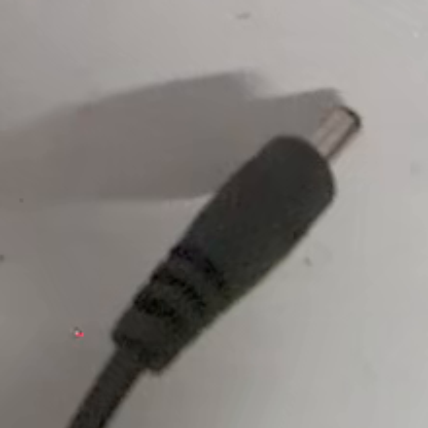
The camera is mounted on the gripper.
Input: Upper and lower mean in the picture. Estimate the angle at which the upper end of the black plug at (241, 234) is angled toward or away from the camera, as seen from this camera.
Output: 34 deg away
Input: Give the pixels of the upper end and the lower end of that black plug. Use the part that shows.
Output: (351, 110) and (130, 359)
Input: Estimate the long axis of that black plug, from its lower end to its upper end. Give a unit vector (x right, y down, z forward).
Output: [0.59, -0.59, 0.55]
